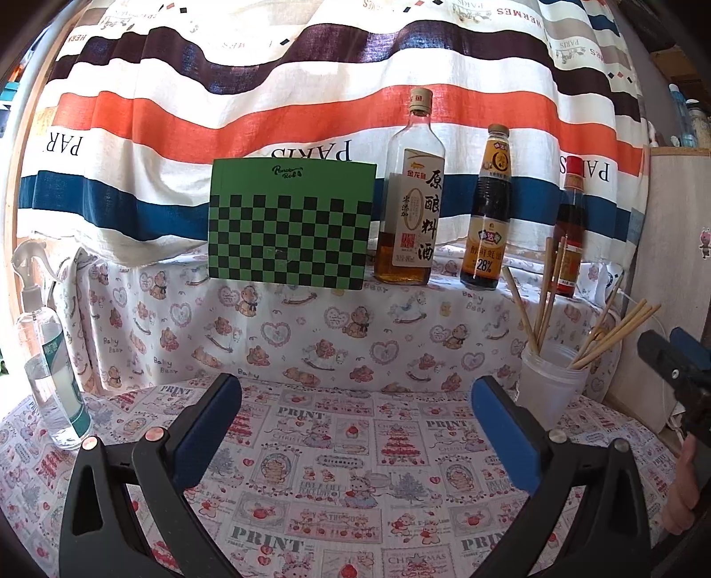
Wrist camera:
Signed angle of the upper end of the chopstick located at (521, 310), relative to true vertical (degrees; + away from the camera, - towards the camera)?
-19
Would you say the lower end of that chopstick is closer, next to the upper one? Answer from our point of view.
No.
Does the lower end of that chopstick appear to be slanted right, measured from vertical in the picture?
Yes.
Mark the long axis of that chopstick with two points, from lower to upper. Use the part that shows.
(537, 355) and (503, 266)
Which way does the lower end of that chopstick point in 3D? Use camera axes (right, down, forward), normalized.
x=0.51, y=0.86, z=0.08
